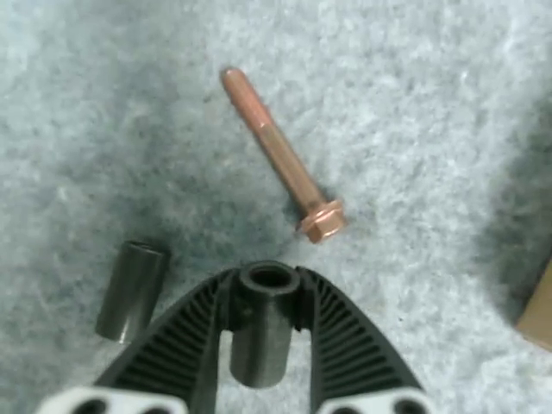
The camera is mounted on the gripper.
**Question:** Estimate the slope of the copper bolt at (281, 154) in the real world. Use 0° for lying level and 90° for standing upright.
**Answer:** 4°.

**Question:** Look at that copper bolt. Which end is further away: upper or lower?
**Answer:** Upper.

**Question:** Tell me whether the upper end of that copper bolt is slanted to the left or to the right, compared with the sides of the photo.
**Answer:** Left.

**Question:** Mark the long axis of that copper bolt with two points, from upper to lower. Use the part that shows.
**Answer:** (226, 68) and (332, 234)

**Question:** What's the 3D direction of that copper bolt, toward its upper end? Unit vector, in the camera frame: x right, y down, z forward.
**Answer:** x=-0.51, y=-0.83, z=0.22

